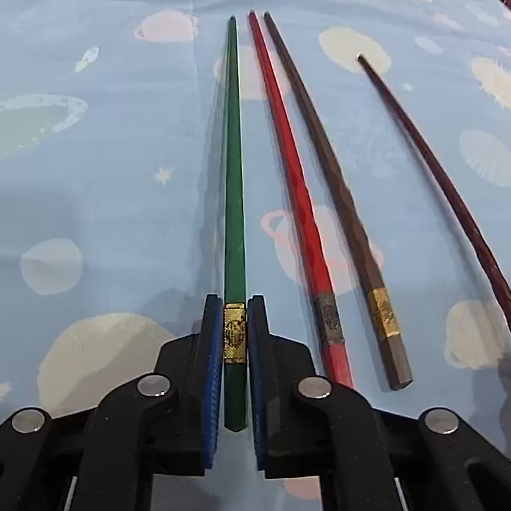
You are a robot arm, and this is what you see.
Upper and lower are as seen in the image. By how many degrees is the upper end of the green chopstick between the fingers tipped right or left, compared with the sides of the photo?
1° left

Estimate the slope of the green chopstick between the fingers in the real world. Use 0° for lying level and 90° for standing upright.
5°

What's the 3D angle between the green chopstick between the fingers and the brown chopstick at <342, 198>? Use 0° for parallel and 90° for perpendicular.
11°

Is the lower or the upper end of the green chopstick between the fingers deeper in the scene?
the upper end

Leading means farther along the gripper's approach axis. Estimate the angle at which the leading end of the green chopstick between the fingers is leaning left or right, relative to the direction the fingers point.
0°

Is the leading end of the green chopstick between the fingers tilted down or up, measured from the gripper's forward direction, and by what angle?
35° up

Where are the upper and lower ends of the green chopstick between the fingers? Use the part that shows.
<231, 17> and <236, 431>

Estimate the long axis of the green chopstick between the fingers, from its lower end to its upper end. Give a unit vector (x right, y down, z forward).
(-0.04, -0.85, 0.53)

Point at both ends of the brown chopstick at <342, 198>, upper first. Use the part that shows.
<265, 13> and <403, 387>

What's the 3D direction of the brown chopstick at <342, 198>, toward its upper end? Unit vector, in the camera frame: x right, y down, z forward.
(-0.19, -0.88, 0.43)

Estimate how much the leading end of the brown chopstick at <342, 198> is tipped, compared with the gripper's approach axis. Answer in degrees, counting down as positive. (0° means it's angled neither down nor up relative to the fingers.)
-40

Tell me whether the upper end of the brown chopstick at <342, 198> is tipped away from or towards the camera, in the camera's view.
away from the camera

